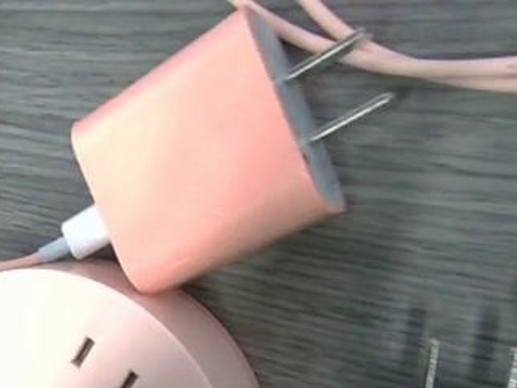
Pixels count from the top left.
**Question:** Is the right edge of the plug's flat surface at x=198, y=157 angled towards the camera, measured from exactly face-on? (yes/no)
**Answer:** yes

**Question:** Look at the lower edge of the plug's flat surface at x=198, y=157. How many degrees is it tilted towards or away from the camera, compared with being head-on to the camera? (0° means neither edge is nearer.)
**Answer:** towards the camera by 5 degrees

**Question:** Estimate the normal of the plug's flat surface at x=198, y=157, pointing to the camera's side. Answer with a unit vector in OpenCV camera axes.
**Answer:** x=-0.28, y=-0.03, z=-0.96

